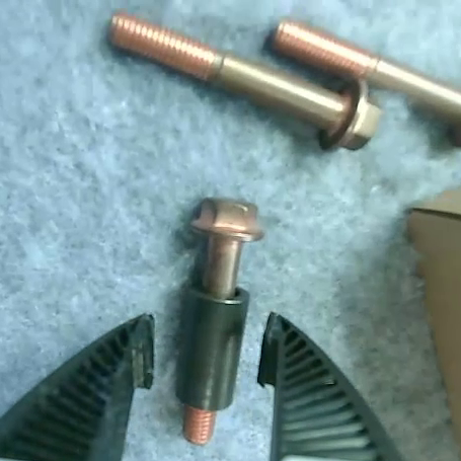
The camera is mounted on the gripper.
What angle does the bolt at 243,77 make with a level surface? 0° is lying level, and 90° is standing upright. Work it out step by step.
Ends: left 110,24; right 376,128
Axis, right to left (right, down, forward): (-0.92, -0.30, -0.25)
Up: (0.28, 0.19, -0.94)
Result: 4°
